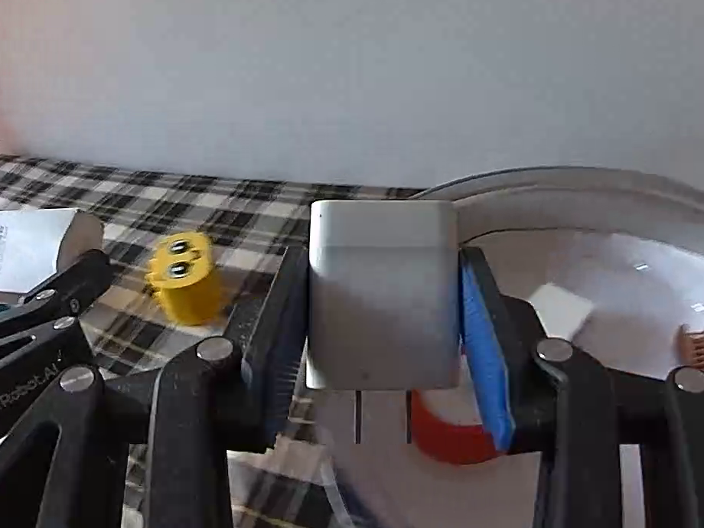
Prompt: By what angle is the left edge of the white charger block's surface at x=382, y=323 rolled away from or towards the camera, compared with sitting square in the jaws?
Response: 0°

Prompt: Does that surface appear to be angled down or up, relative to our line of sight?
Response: Down

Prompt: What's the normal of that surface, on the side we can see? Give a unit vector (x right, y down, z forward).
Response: x=-0.05, y=0.13, z=-0.99

